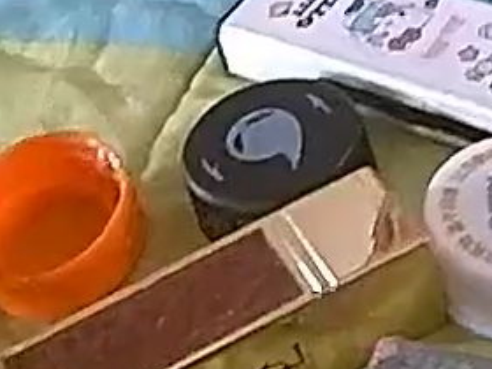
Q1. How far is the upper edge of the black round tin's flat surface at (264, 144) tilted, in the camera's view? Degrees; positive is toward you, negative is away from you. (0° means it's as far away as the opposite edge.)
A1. -46

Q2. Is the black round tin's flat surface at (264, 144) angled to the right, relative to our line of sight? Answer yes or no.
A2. no

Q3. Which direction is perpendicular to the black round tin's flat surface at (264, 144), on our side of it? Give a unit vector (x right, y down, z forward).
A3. [-0.27, -0.66, -0.70]

